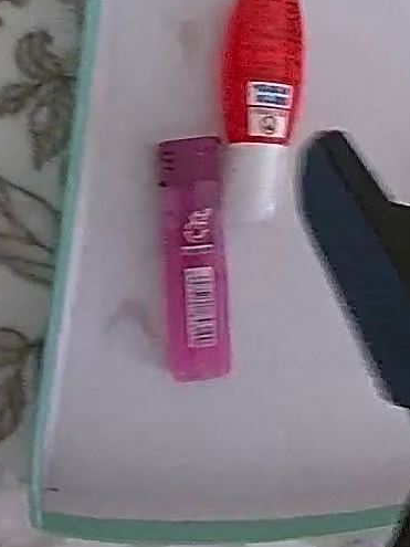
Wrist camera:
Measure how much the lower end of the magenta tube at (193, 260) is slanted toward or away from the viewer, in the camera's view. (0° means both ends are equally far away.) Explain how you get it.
Ends: lower (198, 382); upper (187, 137)
Axis, upper to lower (right, down, forward): [0.06, 0.99, 0.12]
Result: away by 6 degrees
